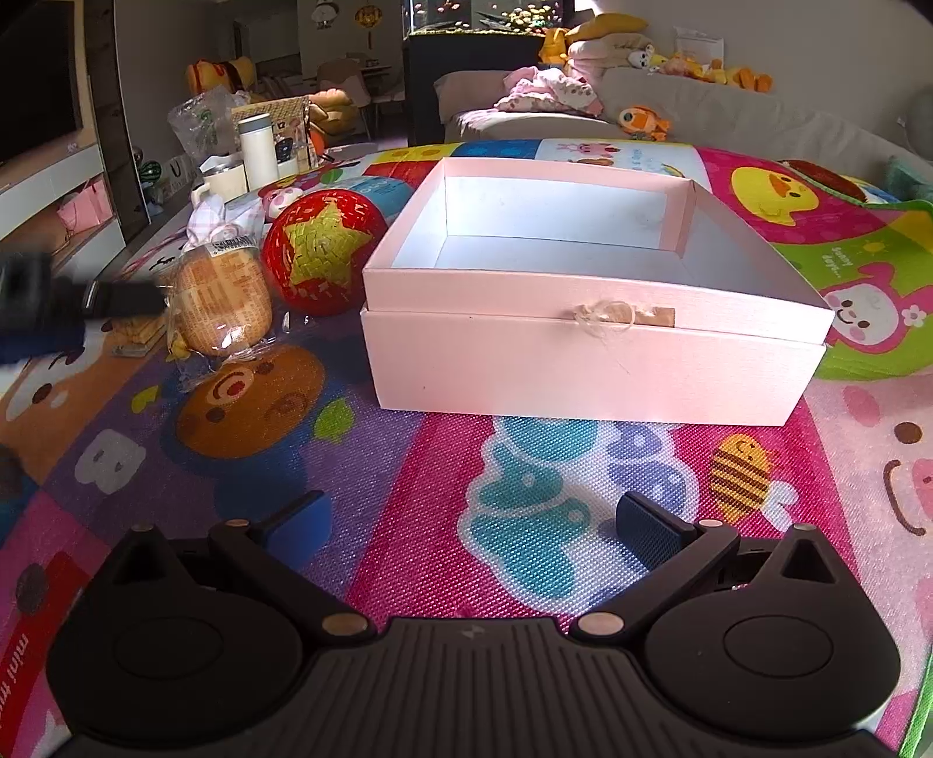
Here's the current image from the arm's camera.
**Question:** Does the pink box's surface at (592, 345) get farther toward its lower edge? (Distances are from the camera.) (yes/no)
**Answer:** yes

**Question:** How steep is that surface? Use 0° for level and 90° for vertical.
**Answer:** 85°

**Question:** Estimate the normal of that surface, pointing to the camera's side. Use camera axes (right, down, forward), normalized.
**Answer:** x=-0.10, y=0.60, z=-0.80

